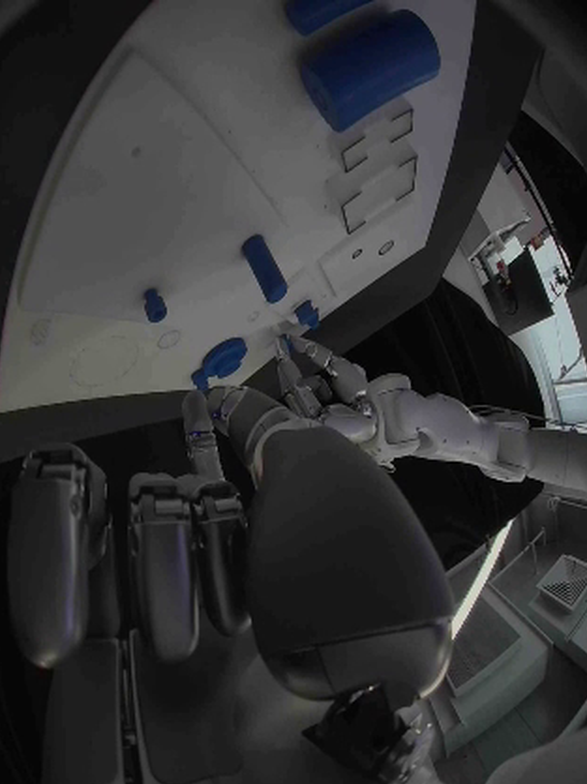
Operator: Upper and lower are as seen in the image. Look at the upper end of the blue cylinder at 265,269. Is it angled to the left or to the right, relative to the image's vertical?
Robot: Left.
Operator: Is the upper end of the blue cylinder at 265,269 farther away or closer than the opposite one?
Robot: Farther away.
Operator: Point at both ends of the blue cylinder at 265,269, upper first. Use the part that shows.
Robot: 250,239 and 279,299
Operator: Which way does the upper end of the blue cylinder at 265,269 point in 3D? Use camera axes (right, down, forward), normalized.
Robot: [-0.45, -0.89, 0.11]
